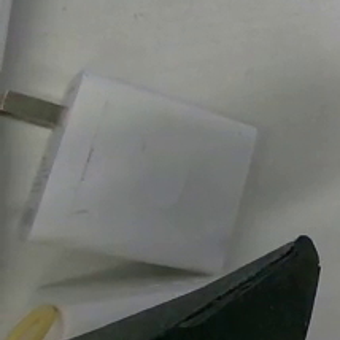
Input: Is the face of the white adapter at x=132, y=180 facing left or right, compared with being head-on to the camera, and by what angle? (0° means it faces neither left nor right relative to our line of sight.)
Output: 13° right
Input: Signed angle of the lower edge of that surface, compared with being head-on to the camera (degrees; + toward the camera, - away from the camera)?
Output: 3
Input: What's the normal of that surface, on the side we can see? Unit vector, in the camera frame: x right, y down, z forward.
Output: (0.27, -0.06, -0.96)
